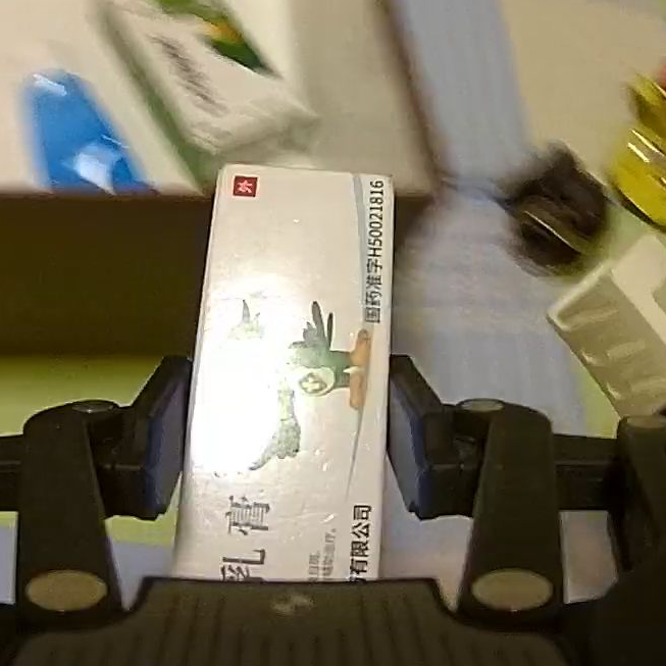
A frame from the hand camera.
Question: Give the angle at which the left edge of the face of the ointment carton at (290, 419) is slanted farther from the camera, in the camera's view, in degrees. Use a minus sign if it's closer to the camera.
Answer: -2

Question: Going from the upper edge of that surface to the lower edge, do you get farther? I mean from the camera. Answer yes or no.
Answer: No

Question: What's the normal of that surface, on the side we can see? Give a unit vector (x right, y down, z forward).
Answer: [0.09, -0.28, -0.96]

